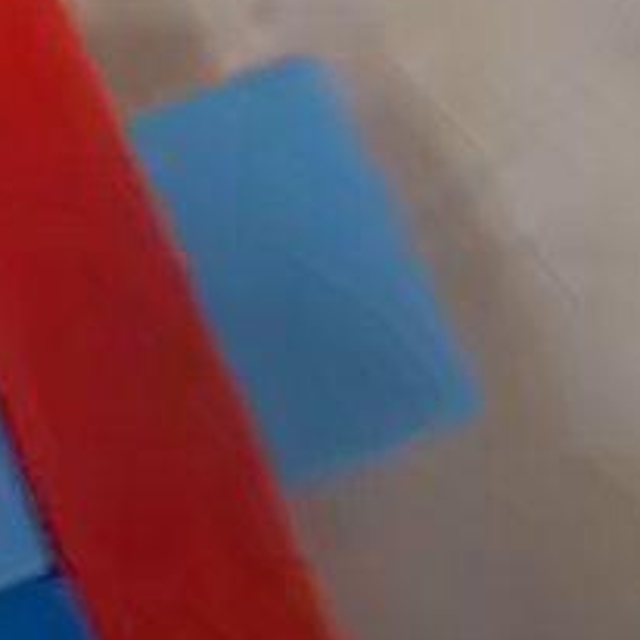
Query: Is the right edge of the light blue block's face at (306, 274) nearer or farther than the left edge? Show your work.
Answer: Normal (right, down, forward): [0.28, -0.14, -0.95]
Result: farther
